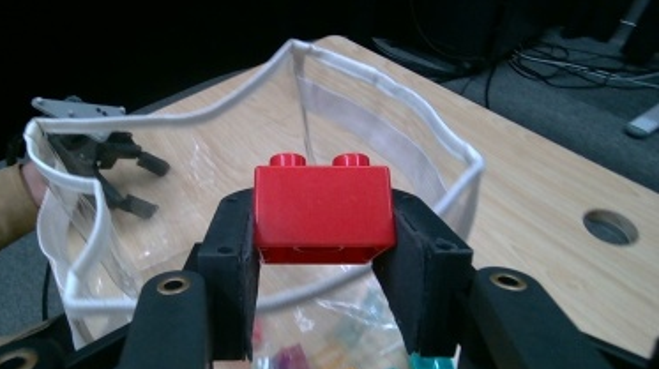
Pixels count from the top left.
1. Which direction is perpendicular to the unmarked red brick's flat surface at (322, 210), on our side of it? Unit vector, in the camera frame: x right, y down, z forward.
[0.10, -0.32, -0.94]
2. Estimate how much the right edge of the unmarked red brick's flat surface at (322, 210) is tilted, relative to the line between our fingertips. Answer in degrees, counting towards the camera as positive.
1
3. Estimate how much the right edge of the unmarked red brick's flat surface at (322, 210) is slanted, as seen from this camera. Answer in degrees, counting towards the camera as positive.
-5
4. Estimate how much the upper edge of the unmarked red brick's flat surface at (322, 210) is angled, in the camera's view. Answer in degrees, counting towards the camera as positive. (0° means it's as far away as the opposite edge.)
-15
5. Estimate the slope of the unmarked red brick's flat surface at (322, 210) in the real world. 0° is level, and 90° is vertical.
25 deg
